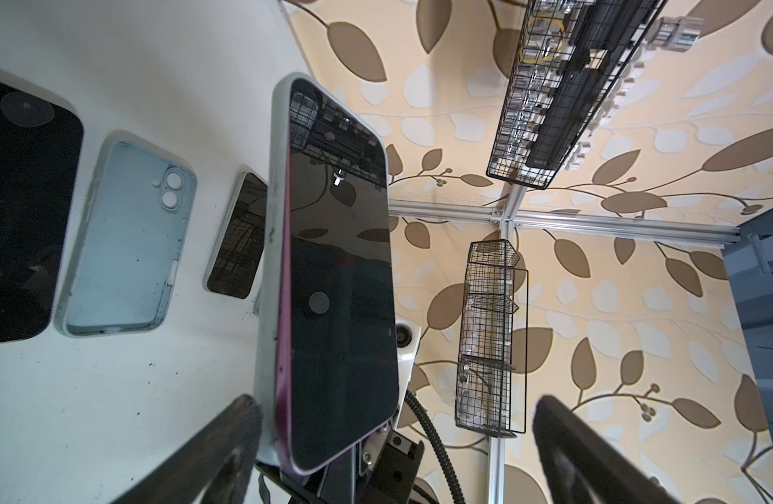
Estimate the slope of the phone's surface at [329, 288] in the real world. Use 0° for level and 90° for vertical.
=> 26°.
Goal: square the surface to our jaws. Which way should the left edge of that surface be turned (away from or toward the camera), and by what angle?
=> Turn it away from the camera by 55°.
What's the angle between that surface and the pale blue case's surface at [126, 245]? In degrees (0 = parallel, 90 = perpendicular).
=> 25°.
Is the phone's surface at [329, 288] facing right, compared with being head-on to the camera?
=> Yes.
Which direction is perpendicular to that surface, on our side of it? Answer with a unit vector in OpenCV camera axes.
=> x=0.81, y=-0.17, z=-0.57
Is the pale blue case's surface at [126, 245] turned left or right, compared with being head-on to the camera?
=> Right.
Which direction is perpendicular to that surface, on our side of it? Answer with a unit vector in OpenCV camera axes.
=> x=0.95, y=0.11, z=-0.28
